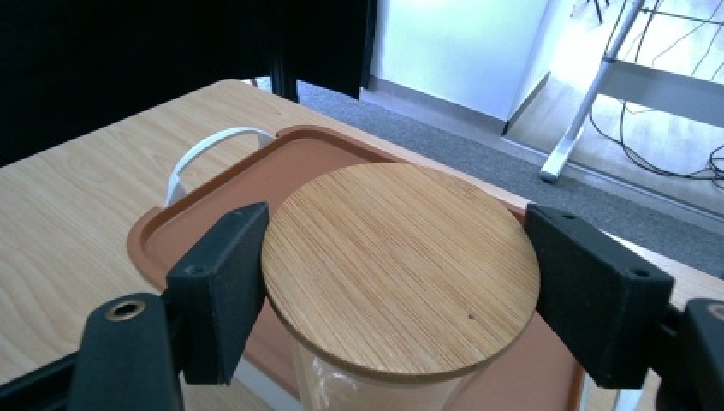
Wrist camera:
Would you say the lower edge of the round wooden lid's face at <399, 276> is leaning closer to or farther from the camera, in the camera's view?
Closer
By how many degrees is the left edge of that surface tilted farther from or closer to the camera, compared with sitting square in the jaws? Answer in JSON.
{"direction": "none", "degrees": 0}
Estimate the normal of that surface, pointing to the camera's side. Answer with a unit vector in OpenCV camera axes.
x=0.01, y=-0.74, z=-0.67
